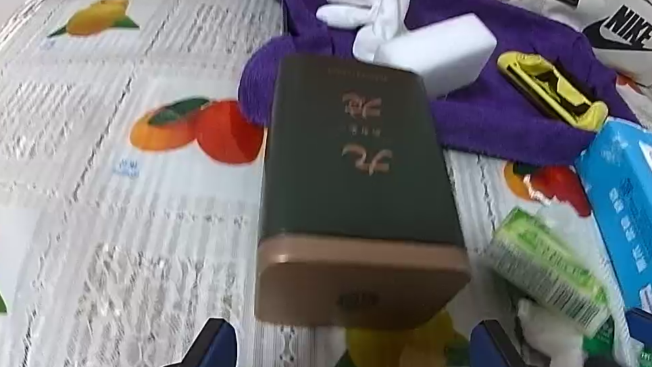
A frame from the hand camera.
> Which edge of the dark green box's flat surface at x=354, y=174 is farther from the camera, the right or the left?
the right edge
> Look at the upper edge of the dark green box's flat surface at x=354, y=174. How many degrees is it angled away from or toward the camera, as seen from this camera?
40 deg away from the camera
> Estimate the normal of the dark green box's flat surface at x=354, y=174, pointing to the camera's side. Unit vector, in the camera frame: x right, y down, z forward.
[0.17, -0.61, -0.77]
